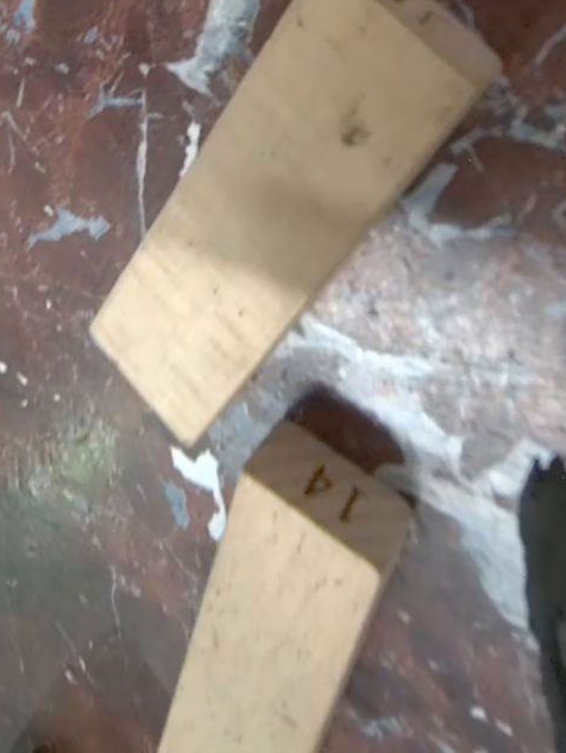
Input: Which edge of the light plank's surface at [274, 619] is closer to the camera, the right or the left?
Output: Right.
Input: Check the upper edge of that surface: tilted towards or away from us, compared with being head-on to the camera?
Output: Towards.
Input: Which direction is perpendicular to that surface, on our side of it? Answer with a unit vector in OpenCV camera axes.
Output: x=-0.48, y=0.48, z=-0.74
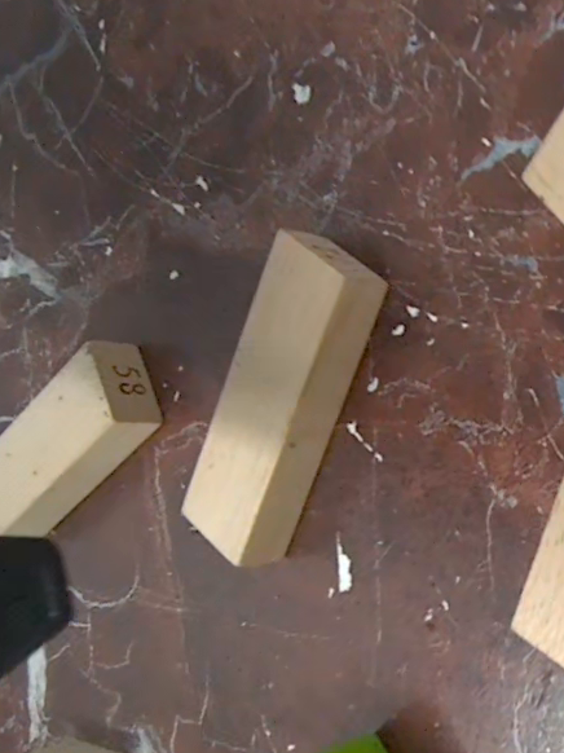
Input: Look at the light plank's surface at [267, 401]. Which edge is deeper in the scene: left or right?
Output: Left.
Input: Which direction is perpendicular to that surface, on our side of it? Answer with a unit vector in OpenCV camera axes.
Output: x=-0.76, y=-0.02, z=-0.65
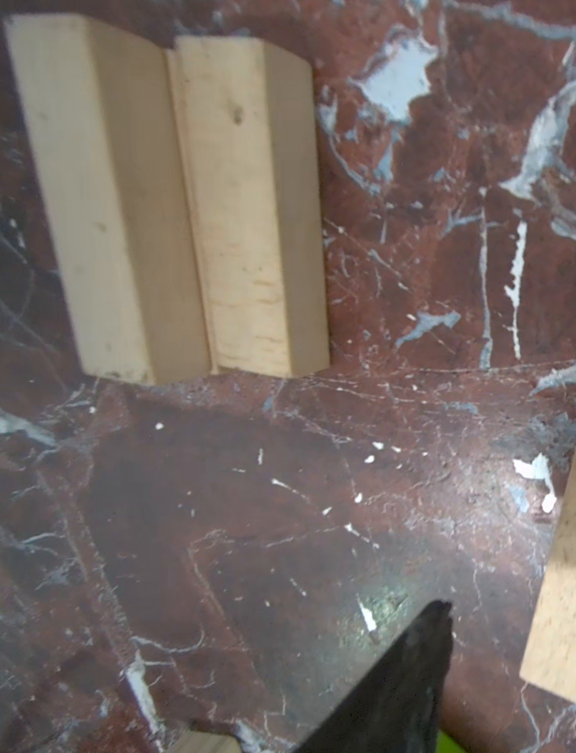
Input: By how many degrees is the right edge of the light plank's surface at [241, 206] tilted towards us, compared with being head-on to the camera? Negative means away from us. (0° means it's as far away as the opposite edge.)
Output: 49
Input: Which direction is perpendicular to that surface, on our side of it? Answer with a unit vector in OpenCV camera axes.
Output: x=-0.70, y=0.25, z=-0.67
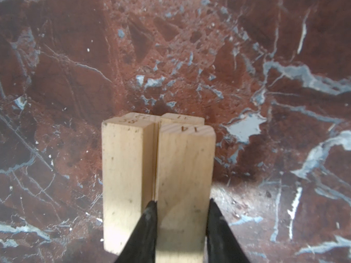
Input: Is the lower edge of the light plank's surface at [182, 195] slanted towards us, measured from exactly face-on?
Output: No.
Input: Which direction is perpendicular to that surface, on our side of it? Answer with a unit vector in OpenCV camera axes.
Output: x=-0.13, y=0.29, z=-0.95
